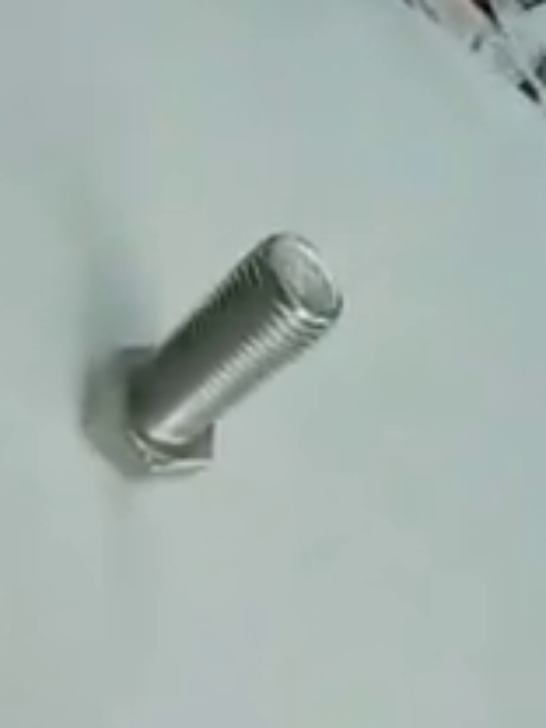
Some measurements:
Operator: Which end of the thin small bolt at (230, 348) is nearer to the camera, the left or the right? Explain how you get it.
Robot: Ends: right (325, 261); left (130, 435)
Axis, left to right (right, down, forward): x=0.65, y=-0.49, z=-0.58
Result: The right end.
